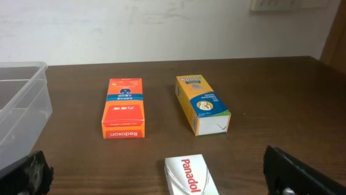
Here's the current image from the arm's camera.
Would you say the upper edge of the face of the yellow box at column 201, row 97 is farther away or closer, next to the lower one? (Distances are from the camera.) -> Farther away.
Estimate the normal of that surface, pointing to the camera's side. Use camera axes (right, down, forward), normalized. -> [0.04, -0.83, -0.55]
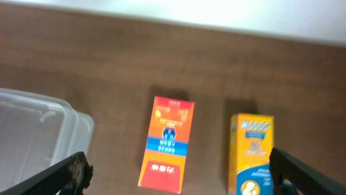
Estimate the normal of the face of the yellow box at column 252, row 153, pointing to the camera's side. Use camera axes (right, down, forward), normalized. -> [-0.05, -0.21, -0.98]
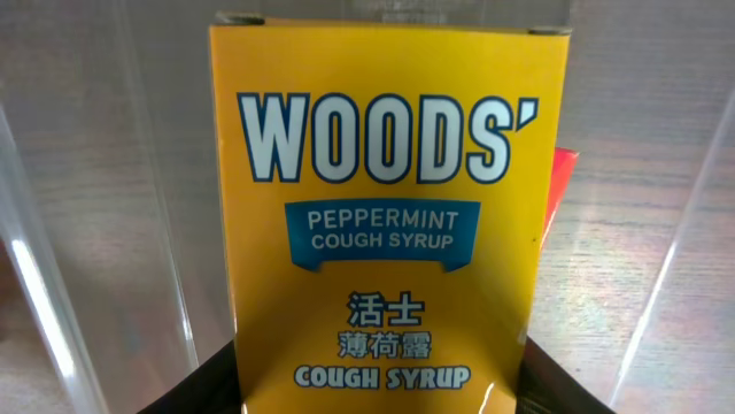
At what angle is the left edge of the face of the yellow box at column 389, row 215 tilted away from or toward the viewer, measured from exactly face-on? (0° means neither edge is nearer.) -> 5° toward the viewer.
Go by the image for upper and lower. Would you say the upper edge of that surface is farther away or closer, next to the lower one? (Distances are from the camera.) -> Closer.
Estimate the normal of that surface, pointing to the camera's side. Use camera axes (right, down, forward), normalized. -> [0.03, 0.23, -0.97]
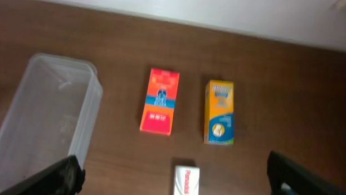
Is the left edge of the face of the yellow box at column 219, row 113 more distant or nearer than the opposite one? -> Nearer.
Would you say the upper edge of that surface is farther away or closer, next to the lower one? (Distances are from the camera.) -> Farther away.
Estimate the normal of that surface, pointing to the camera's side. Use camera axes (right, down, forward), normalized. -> [0.07, -0.27, -0.96]
